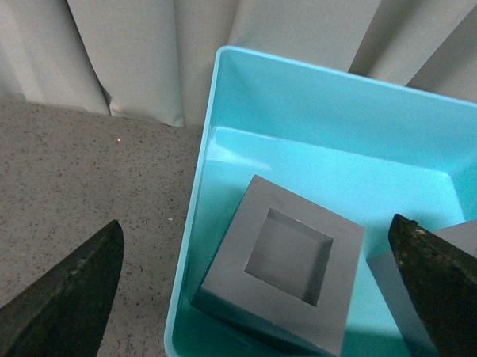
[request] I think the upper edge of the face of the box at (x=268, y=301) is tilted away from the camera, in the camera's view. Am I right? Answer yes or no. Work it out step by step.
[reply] Normal (right, down, forward): (0.25, -0.52, -0.82)
Result: yes
